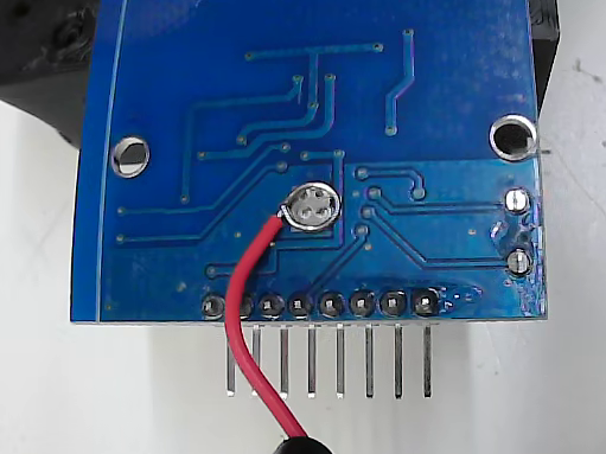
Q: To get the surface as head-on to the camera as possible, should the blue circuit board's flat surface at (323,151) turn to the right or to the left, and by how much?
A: Turn it to the right by 9°
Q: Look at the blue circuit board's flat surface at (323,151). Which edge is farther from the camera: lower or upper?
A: The upper edge
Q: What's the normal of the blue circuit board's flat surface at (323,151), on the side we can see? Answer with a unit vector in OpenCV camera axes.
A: [-0.17, -0.17, -0.97]
